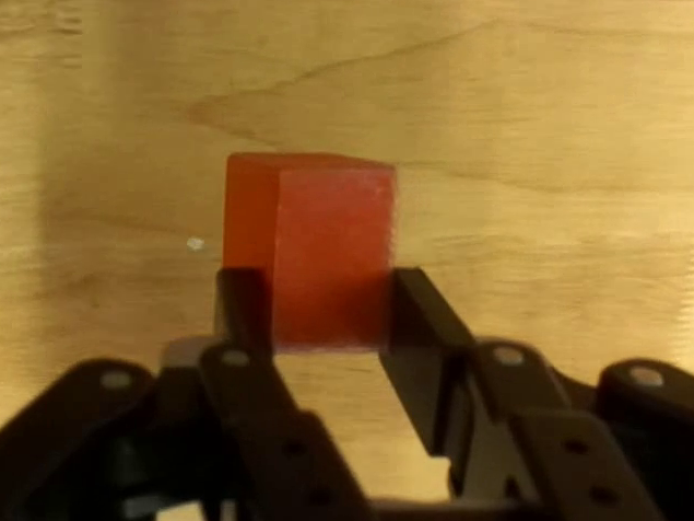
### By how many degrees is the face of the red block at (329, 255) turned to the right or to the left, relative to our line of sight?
Right by 20 degrees

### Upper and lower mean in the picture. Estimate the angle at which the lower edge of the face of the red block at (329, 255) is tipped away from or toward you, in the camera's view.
Away by 11 degrees

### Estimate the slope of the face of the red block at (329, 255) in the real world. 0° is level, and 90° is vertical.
7 degrees

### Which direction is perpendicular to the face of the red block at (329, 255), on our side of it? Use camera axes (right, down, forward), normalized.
x=0.36, y=0.18, z=-0.92

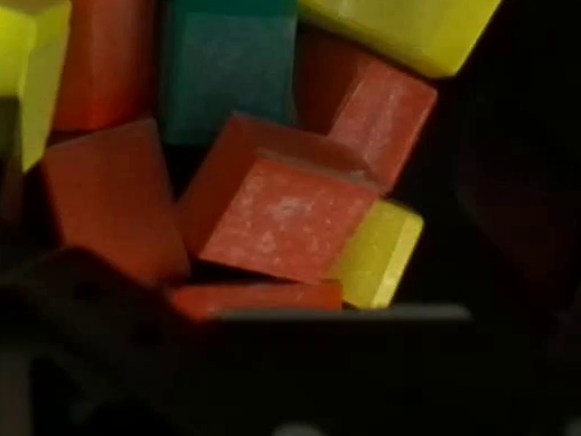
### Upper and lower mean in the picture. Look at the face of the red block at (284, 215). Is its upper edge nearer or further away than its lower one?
Nearer

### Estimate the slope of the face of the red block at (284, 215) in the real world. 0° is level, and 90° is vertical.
18 degrees

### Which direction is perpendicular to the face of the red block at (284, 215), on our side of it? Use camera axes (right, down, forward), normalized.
x=0.30, y=0.60, z=-0.74

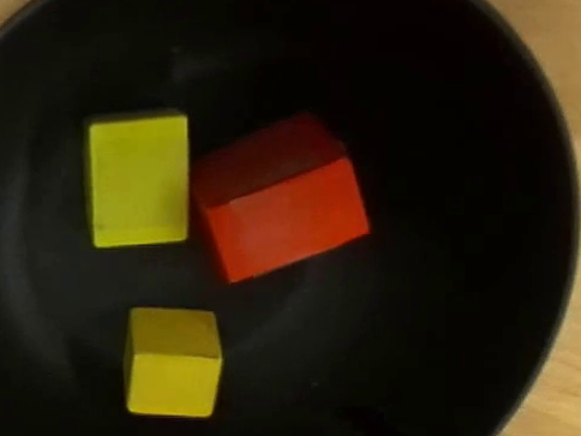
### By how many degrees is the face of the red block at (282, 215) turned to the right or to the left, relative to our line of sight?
Right by 17 degrees

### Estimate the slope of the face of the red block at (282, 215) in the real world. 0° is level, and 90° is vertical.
1 degree

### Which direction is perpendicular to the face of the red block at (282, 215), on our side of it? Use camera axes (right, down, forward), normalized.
x=0.28, y=0.23, z=-0.93

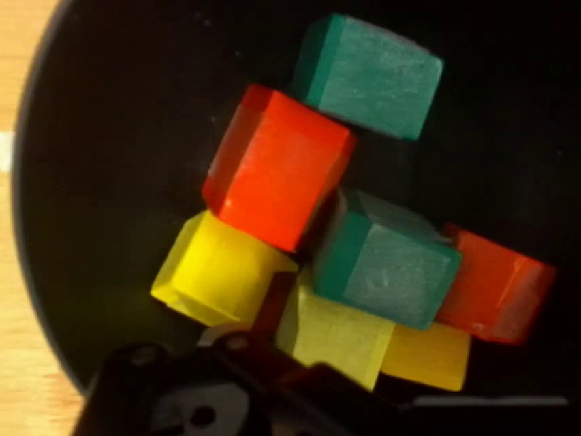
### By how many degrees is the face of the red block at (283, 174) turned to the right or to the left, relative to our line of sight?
Right by 7 degrees

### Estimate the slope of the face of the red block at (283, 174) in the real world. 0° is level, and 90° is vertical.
11 degrees

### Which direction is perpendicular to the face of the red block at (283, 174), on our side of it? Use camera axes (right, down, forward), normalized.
x=0.13, y=0.20, z=-0.97

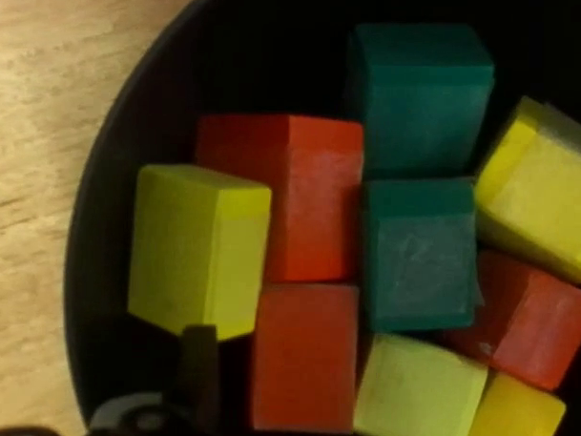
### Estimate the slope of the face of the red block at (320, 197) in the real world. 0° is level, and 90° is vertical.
23 degrees

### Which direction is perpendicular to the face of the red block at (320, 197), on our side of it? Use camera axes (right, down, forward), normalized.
x=0.49, y=0.09, z=-0.87

